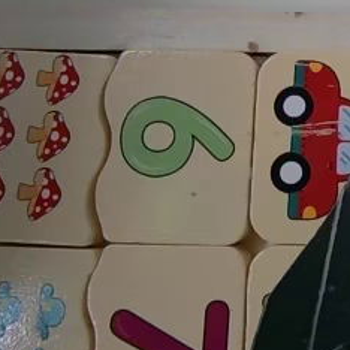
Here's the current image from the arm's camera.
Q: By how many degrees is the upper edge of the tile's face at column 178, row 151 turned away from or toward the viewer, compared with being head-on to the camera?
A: away by 6°
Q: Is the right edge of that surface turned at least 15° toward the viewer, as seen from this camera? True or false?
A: true
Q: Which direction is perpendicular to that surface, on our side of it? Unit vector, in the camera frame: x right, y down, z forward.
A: x=-0.43, y=-0.06, z=-0.90
